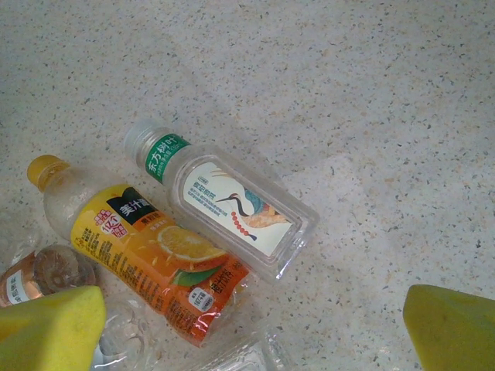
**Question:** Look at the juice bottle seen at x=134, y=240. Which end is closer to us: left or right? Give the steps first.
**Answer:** Ends: right x=224, y=310; left x=34, y=160
Axis, left to right (right, down, forward): x=0.81, y=0.52, z=-0.26
Result: right

